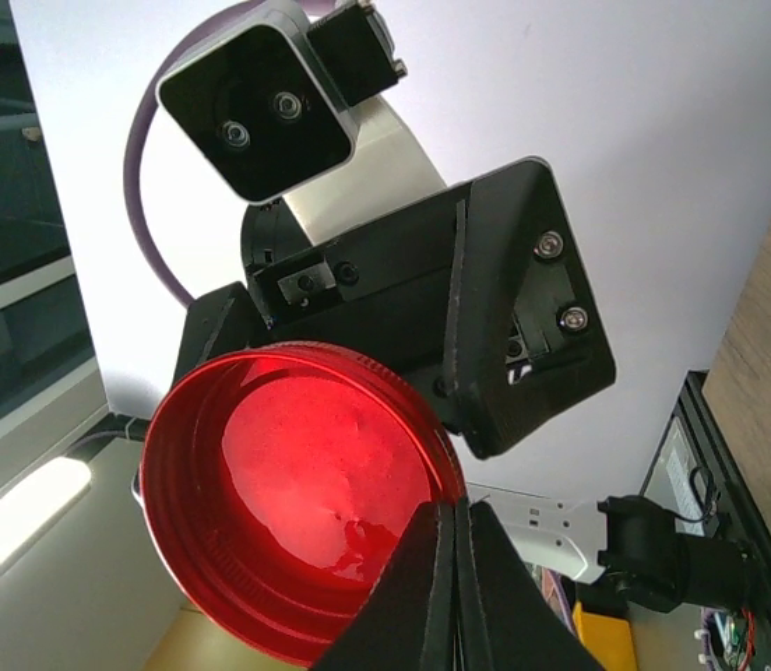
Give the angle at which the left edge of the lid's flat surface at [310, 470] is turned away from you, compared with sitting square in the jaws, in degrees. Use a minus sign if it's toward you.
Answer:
14
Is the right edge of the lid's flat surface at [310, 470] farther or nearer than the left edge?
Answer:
Nearer.
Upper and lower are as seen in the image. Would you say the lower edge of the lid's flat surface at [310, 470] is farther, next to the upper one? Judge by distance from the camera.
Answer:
Yep.
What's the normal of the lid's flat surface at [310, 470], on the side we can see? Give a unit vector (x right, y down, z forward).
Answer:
[-0.36, 0.26, -0.90]
